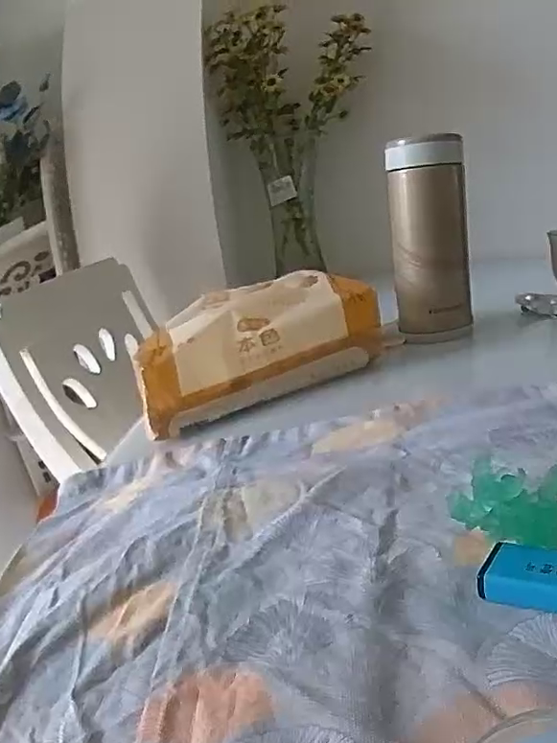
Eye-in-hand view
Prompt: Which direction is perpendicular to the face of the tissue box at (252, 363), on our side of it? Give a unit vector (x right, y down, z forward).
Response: (0.14, -0.03, -0.99)

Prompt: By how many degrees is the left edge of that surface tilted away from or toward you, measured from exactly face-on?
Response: Toward by 6°

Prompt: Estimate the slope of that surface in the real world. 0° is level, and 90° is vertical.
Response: 76°

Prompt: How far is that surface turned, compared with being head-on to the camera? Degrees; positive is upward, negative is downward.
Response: 2

